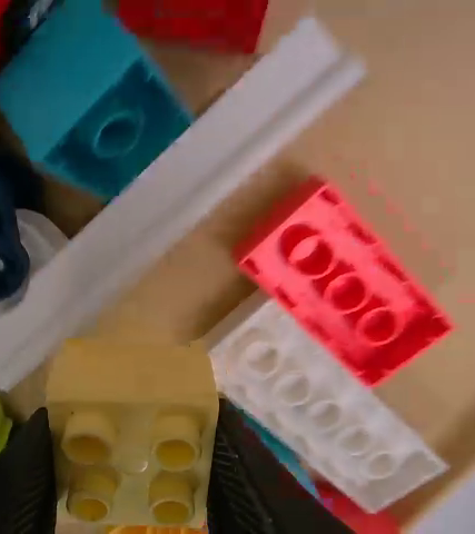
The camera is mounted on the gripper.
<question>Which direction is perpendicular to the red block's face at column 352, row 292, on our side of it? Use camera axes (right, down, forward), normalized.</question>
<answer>(0.23, 0.33, -0.91)</answer>
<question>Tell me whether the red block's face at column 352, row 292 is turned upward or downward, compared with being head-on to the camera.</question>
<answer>down</answer>
